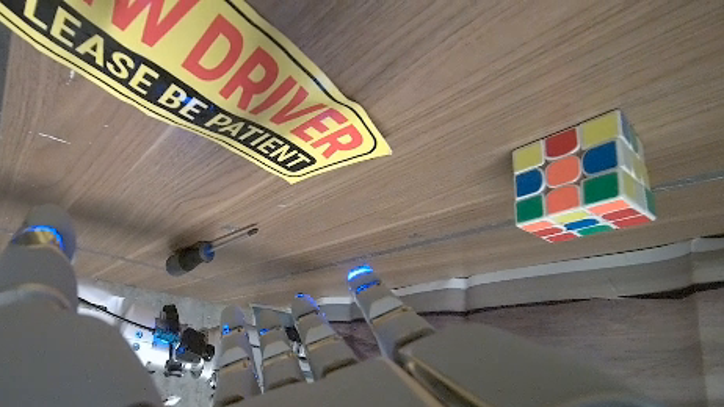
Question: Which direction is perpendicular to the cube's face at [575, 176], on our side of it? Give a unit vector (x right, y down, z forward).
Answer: (-0.65, -0.28, -0.70)

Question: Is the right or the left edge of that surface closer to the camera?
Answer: Right

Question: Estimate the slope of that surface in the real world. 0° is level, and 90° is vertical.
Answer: 90°

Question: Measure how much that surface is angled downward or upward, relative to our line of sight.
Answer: 20° up

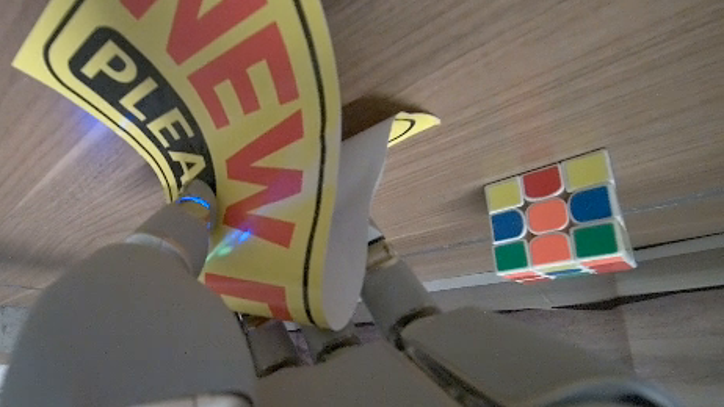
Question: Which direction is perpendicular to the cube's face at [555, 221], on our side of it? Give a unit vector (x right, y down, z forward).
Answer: (-0.51, -0.24, -0.82)

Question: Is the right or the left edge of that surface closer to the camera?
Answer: Right

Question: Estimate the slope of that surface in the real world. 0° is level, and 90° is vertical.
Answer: 90°

